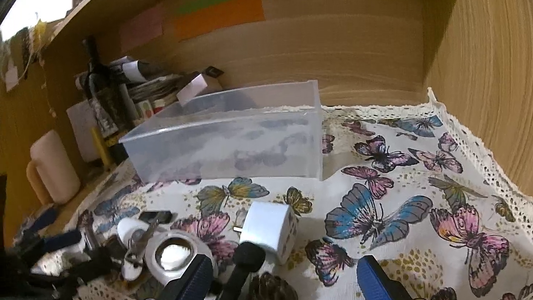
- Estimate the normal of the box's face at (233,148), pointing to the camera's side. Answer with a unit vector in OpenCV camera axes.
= (-0.19, 0.51, -0.84)
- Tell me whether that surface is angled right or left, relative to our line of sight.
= Left.
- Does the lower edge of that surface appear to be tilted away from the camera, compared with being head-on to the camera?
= Yes.
